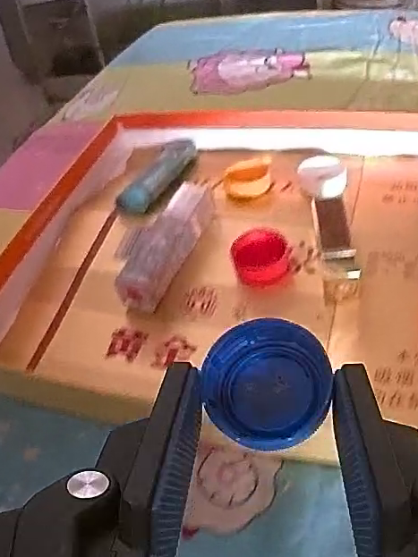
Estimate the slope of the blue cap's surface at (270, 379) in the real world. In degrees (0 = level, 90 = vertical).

35°

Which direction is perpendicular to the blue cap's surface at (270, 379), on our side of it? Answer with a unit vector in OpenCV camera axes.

x=-0.23, y=-0.18, z=-0.96

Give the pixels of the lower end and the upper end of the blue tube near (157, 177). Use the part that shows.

(123, 213) and (192, 142)

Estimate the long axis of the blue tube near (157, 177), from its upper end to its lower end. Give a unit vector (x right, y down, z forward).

x=-0.42, y=0.63, z=-0.66

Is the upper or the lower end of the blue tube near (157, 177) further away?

the upper end

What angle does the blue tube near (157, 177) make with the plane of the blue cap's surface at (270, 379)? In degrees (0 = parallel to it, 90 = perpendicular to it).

38°

